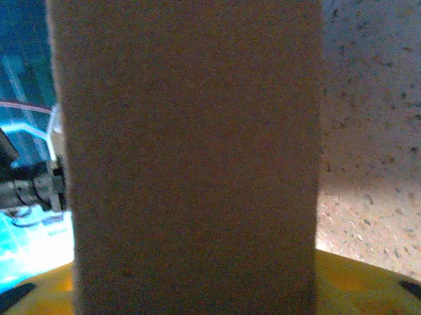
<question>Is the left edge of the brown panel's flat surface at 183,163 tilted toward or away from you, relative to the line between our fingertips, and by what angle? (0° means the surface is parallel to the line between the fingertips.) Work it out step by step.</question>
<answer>Normal (right, down, forward): [0.12, 0.14, -0.98]
Line between the fingertips: [1.00, -0.01, -0.01]
Result: toward me by 7°</answer>
